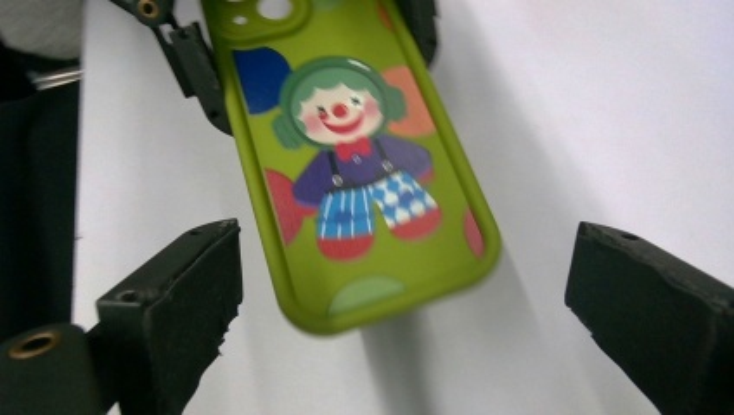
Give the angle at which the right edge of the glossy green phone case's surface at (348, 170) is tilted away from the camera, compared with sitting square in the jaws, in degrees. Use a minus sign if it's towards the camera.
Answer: 1
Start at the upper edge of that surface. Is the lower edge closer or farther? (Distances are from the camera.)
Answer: closer
